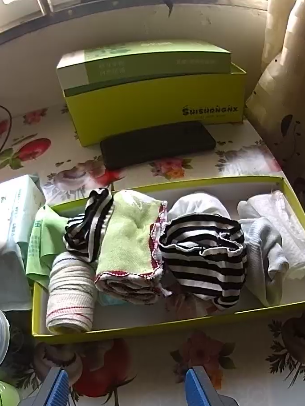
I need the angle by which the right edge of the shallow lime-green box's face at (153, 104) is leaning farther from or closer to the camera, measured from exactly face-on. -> farther by 14 deg
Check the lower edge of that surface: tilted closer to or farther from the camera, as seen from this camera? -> farther
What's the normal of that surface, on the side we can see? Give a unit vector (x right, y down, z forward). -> (0.20, 0.71, -0.67)
